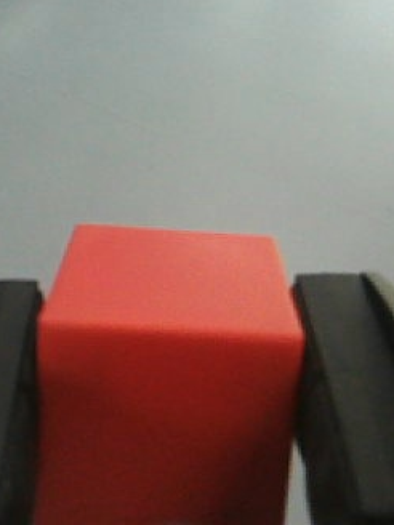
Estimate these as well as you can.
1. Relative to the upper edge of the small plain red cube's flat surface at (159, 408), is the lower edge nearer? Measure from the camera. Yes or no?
No.
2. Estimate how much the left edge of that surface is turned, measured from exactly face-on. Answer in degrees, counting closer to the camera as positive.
-3
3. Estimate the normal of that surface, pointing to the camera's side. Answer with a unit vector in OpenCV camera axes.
[0.00, 0.48, -0.88]
